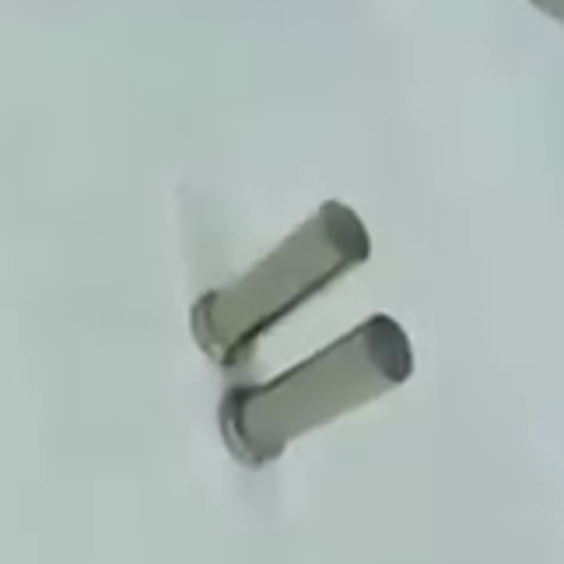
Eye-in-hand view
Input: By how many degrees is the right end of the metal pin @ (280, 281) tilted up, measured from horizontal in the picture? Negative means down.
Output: 38
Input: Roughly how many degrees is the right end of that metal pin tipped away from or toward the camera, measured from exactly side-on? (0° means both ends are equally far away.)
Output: 41 degrees toward
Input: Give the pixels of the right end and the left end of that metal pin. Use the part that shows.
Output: (358, 217) and (199, 343)
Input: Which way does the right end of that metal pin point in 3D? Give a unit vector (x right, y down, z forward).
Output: x=0.62, y=-0.46, z=-0.64
